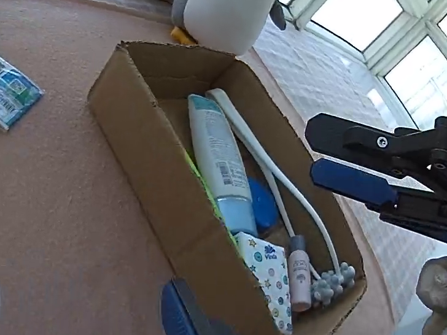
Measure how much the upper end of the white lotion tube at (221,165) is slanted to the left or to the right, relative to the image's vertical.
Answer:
18 degrees to the left
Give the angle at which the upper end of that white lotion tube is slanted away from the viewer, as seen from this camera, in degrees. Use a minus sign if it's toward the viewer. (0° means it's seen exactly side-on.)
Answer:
31
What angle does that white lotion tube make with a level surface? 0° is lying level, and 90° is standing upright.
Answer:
0 degrees
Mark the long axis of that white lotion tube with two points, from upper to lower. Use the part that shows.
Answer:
(196,93) and (243,239)
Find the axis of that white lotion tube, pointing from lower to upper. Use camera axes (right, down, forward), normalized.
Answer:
x=-0.28, y=-0.83, z=0.49
